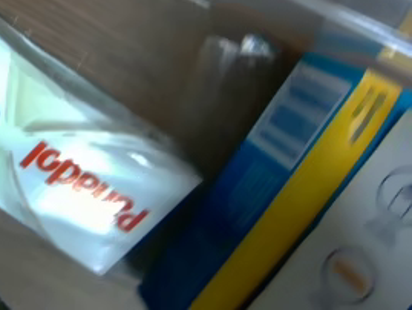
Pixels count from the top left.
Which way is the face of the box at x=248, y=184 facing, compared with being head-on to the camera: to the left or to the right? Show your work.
Normal (right, down, forward): x=-0.72, y=-0.33, z=-0.61
Result: Left
